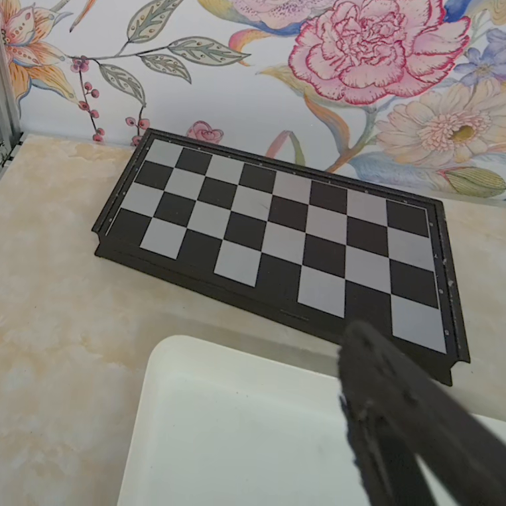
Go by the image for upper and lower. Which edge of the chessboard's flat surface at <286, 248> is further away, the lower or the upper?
The upper edge.
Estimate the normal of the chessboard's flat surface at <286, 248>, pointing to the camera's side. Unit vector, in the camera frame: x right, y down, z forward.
[0.14, -0.59, -0.79]
